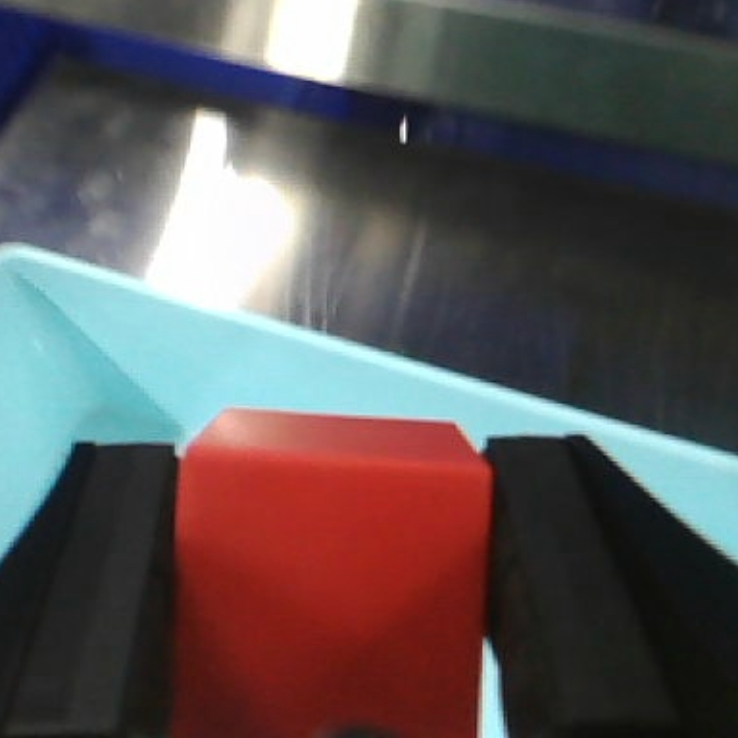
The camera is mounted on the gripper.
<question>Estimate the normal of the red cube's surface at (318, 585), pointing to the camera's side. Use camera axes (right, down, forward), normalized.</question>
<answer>[0.07, 0.15, -0.99]</answer>
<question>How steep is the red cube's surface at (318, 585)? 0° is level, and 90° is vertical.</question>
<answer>41 degrees</answer>
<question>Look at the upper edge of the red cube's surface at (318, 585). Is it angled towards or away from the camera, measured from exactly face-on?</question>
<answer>towards</answer>
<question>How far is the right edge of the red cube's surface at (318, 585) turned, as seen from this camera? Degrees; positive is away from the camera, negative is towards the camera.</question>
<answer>1</answer>
